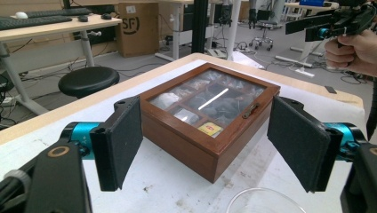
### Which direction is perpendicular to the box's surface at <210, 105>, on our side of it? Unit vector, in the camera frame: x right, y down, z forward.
[0.05, -0.84, -0.55]

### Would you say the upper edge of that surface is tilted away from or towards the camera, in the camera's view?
Away.

